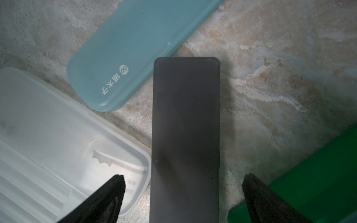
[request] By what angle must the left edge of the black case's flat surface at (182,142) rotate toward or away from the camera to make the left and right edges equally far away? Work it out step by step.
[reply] Normal (right, down, forward): x=-0.09, y=0.02, z=-1.00
Result: Turn it toward the camera by 3 deg
